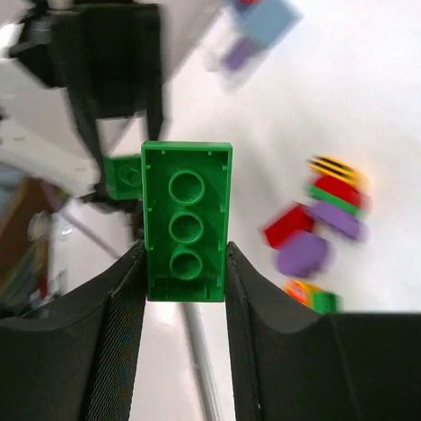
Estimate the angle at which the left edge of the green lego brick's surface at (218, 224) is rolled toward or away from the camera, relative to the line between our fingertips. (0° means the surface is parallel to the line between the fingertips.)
3° toward the camera
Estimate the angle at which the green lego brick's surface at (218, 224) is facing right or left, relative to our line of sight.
6° right
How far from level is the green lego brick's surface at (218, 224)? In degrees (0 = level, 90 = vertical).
64°
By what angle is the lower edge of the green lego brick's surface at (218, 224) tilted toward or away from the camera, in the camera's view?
22° away from the camera
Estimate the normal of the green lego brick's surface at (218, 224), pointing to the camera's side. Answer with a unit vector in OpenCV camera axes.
(0.08, 0.33, -0.94)
